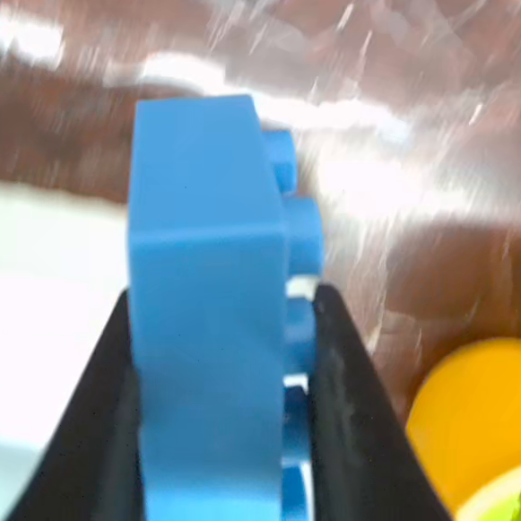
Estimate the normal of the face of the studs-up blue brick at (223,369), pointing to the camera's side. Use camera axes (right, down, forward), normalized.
x=0.11, y=0.65, z=-0.75
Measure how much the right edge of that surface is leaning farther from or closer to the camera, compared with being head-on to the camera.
6° farther
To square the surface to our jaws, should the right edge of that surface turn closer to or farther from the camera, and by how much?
turn it 3° closer to the camera
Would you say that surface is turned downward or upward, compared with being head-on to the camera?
down
